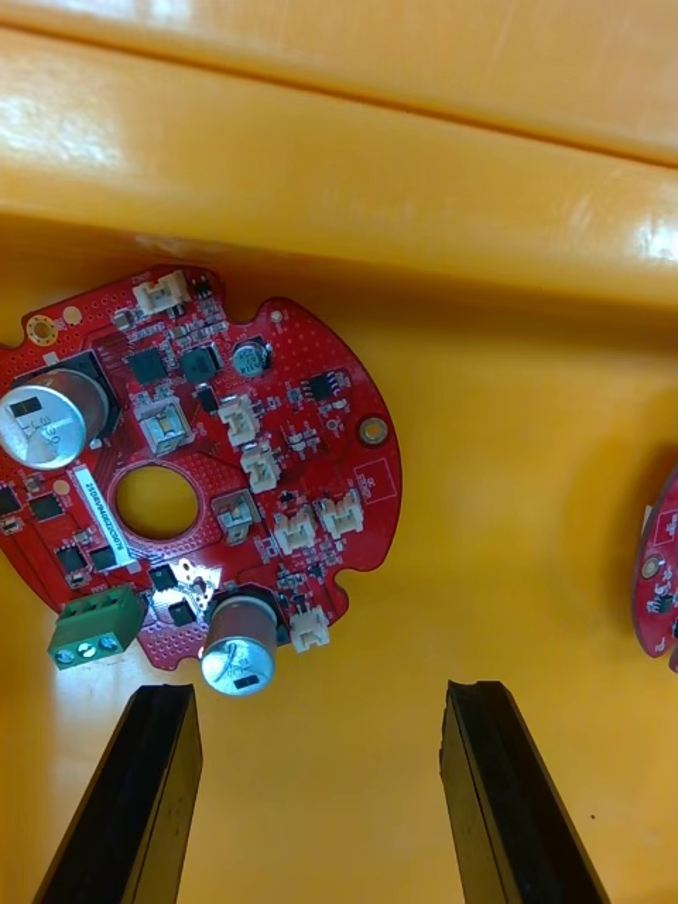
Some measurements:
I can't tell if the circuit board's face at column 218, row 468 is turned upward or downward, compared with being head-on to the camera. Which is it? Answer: Downward.
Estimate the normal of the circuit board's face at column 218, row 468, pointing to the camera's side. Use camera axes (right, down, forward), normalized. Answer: x=0.07, y=0.38, z=-0.92
